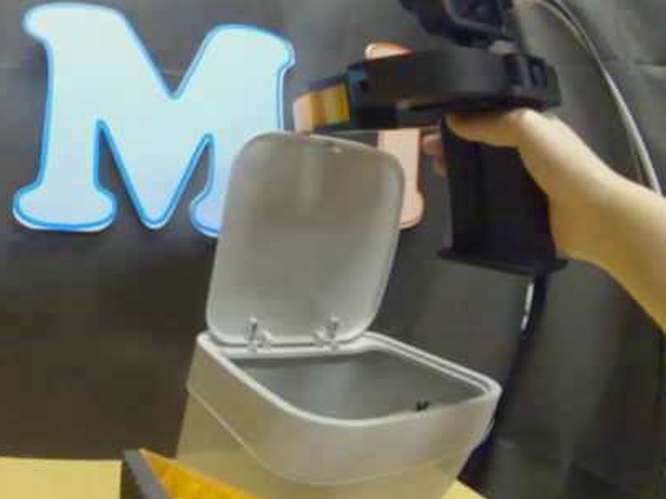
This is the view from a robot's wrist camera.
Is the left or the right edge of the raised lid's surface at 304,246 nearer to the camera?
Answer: left
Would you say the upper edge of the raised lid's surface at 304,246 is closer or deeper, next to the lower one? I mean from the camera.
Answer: closer
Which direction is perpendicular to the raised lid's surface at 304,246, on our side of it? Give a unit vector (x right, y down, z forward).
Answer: (0.62, 0.19, -0.76)
